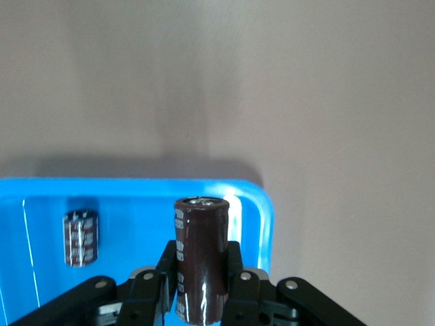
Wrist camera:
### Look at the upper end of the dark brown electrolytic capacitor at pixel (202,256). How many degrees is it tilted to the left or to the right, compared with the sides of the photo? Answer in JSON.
{"direction": "right", "degrees": 2}

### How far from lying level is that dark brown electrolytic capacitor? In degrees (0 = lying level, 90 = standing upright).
8°

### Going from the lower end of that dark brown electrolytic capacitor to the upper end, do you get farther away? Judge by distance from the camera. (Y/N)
N

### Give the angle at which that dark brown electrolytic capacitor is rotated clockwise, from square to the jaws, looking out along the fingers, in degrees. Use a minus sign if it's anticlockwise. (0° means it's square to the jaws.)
3

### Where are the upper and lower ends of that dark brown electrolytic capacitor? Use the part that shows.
(203,196) and (199,325)

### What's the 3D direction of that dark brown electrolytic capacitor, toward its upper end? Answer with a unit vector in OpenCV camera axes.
x=0.04, y=-1.00, z=-0.07

